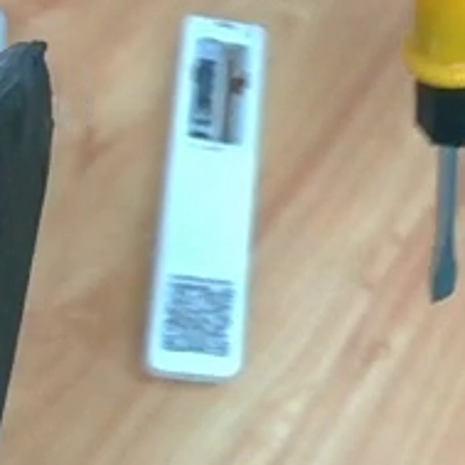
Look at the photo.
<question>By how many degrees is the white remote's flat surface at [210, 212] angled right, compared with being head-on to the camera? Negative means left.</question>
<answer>8</answer>
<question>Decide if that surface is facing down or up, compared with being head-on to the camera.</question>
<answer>Up.</answer>
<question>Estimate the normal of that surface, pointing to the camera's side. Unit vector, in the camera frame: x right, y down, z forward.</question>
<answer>[0.15, -0.26, -0.95]</answer>
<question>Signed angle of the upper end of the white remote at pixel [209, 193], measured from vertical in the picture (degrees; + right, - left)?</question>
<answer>7</answer>
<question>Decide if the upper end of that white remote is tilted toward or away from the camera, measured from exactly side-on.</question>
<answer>Away from the camera.</answer>
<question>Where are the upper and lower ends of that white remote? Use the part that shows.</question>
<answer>[230, 18] and [186, 381]</answer>
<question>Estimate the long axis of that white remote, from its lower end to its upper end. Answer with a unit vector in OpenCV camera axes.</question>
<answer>[0.10, -0.95, 0.28]</answer>
